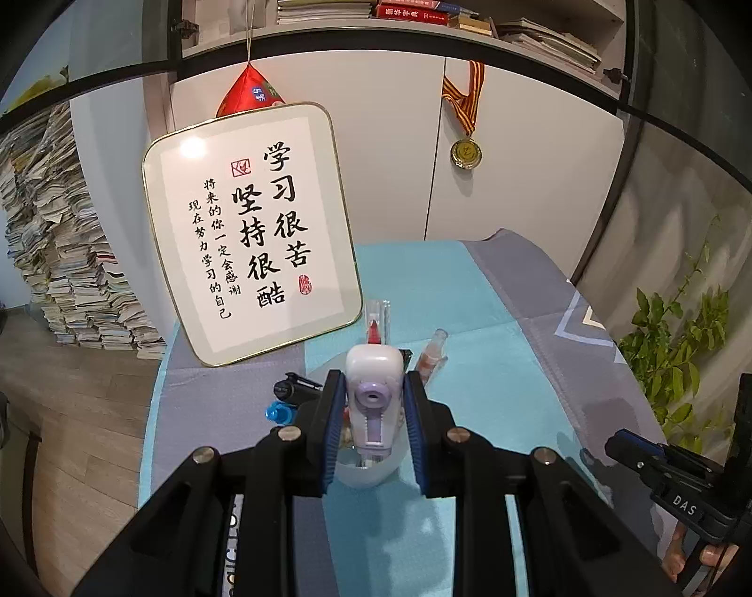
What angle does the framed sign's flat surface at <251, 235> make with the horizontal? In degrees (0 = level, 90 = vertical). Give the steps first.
Normal (right, down, forward): [0.40, 0.26, -0.88]
Up: [0.04, -0.72, -0.69]
Result: 64 deg
